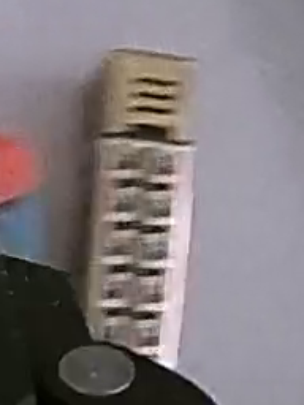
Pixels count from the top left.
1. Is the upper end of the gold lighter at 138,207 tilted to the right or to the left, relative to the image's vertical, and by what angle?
right by 4°
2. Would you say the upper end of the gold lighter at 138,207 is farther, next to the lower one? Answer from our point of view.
yes
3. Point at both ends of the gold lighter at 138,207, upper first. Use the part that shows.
147,49 and 123,363
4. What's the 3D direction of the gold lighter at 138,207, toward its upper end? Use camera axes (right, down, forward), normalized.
x=0.05, y=-0.98, z=0.18
